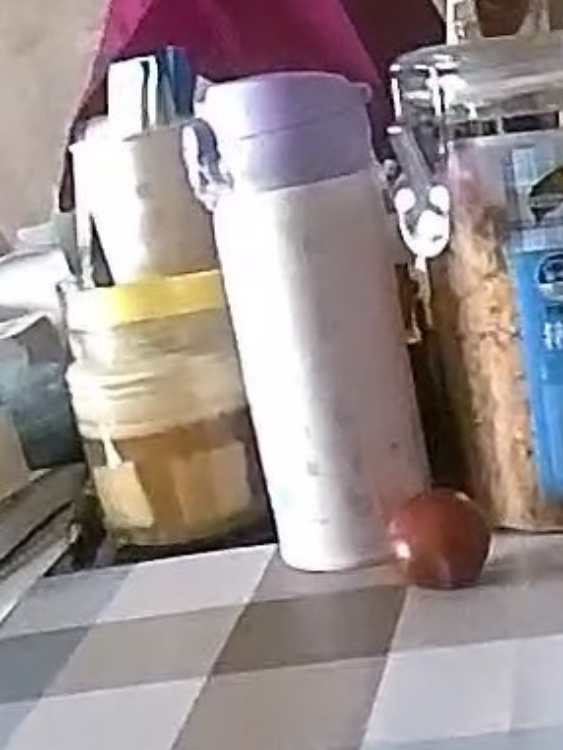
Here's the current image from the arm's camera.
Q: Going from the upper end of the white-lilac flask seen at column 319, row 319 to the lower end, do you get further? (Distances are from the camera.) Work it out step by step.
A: Ends: lower column 351, row 570; upper column 291, row 70
Axis, upper to lower (right, down, forward): (0.14, 0.97, 0.18)
Result: yes
